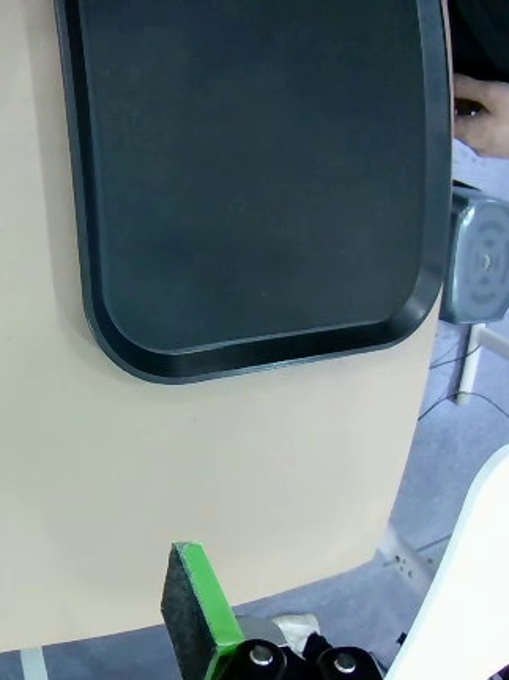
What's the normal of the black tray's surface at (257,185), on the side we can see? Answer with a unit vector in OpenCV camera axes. x=0.49, y=0.34, z=-0.81
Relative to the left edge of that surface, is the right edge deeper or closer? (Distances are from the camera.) Deeper.
